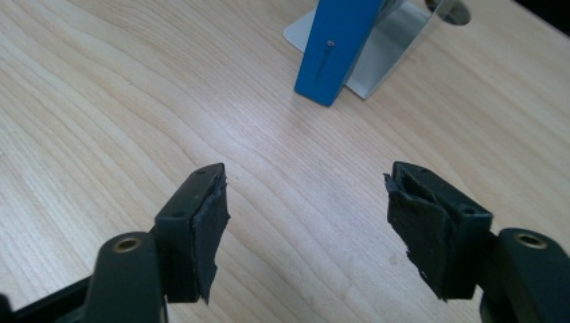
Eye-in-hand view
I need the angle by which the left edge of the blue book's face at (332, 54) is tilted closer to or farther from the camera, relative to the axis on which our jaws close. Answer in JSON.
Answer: {"direction": "farther", "degrees": 20}
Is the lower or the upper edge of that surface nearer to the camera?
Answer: upper
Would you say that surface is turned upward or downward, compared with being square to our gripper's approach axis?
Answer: down
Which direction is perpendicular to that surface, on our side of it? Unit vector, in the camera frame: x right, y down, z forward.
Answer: (-0.35, 0.80, -0.48)
